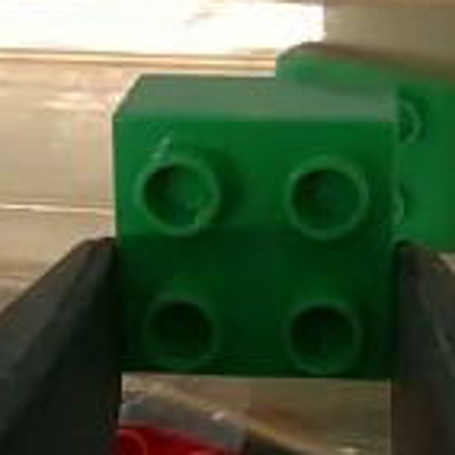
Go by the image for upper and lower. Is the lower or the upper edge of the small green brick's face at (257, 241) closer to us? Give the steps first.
Normal (right, down, forward): [-0.05, 0.25, -0.97]
Result: Upper.
